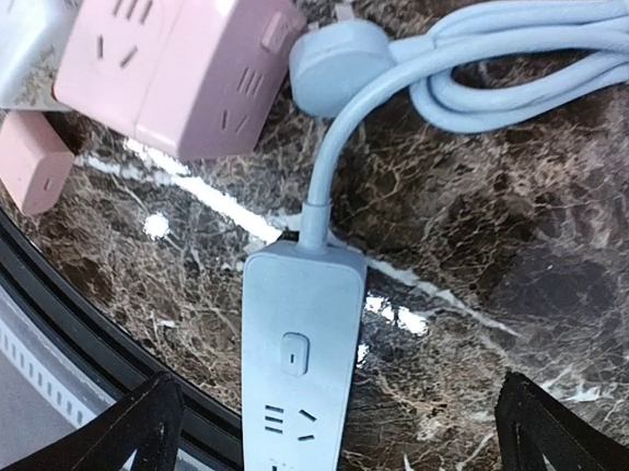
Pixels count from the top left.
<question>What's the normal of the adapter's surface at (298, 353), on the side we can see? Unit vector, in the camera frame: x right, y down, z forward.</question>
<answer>[-0.22, 0.21, -0.95]</answer>
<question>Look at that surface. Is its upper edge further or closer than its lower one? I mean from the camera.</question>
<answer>closer</answer>
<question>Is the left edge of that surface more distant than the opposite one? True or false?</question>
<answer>true</answer>
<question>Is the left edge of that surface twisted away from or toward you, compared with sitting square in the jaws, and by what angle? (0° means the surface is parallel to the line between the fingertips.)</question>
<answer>away by 8 deg</answer>
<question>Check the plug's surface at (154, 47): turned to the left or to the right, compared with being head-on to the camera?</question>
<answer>left</answer>
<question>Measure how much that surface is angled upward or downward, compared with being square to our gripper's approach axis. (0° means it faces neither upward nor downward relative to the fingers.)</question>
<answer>up by 16 deg</answer>
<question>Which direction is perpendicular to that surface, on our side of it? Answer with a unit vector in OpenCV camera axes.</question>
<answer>[-0.21, 0.22, -0.95]</answer>
